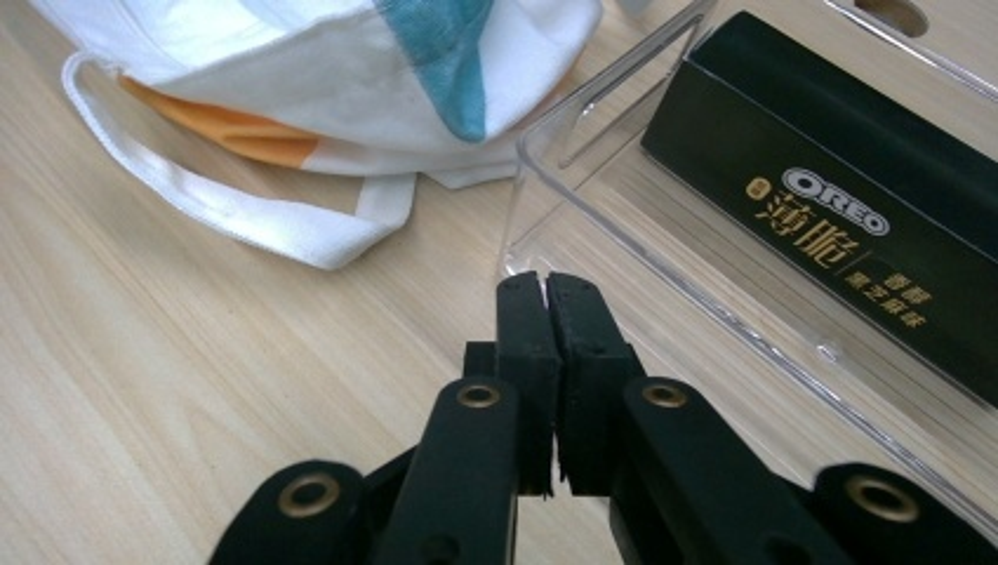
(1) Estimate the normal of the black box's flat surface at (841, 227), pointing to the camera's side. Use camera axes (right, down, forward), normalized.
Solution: [-0.68, 0.62, -0.40]
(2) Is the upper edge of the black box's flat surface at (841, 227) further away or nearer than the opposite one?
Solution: nearer
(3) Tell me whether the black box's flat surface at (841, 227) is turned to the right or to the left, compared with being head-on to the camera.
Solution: left
